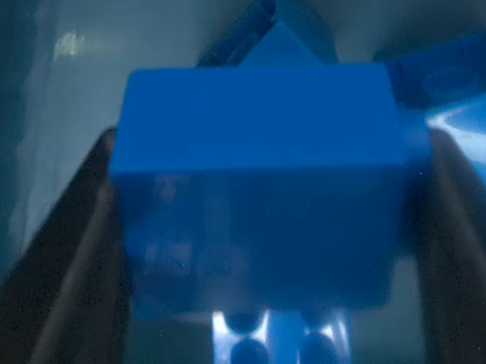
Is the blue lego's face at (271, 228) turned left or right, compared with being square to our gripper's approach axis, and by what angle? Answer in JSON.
{"direction": "right", "degrees": 3}
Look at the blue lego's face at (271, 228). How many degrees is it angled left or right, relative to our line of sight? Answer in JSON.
{"direction": "right", "degrees": 5}
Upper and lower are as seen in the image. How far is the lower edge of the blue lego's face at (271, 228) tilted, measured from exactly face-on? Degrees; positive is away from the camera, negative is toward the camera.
49
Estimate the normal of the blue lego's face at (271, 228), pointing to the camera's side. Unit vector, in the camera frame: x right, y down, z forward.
[0.02, 0.71, -0.70]
